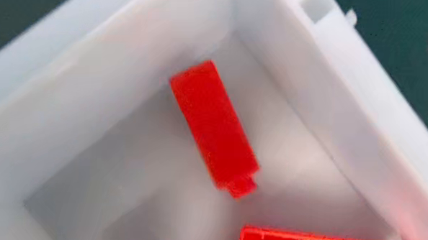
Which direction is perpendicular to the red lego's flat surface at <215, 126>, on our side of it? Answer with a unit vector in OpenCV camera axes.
[-0.12, -0.03, -0.99]

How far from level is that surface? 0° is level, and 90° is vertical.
3 degrees.

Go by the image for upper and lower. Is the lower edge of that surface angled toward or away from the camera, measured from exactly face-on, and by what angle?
Toward by 1 degree.

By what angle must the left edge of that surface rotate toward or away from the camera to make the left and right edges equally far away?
Turn it toward the camera by 7 degrees.

